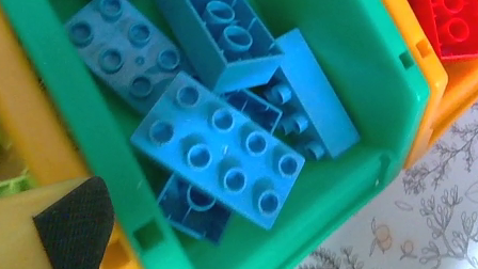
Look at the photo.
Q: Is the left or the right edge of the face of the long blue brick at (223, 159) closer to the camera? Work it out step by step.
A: Normal (right, down, forward): (0.31, -0.08, -0.95)
Result: Left.
